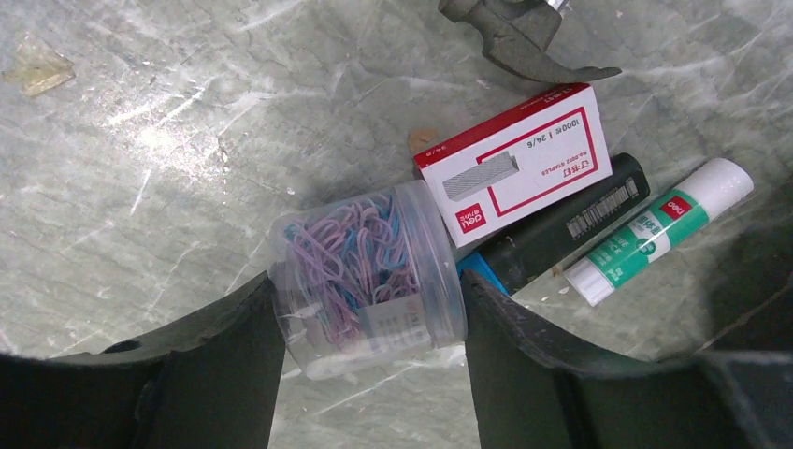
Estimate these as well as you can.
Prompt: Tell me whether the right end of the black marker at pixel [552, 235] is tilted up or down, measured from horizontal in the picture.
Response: Up

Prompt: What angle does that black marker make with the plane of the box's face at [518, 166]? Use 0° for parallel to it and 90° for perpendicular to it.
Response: 3°

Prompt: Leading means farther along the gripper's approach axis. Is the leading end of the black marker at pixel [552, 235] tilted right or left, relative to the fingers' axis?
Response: Right

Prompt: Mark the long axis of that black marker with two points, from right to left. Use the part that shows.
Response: [649, 176] and [467, 286]

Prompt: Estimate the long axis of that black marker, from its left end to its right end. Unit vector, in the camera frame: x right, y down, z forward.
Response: x=0.85, y=-0.52, z=-0.05

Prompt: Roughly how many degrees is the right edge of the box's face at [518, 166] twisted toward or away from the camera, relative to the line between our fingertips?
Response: 8° away

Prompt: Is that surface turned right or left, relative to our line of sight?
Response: Right

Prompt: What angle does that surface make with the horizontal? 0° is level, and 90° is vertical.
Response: 0°

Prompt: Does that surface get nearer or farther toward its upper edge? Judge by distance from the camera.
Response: Nearer

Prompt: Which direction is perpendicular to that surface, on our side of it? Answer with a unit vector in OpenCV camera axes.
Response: x=0.13, y=0.41, z=-0.90

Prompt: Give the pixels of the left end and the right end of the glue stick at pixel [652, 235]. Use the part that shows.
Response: [577, 291] and [741, 168]

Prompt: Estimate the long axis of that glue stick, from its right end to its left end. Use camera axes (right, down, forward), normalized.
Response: x=-0.74, y=0.64, z=0.19

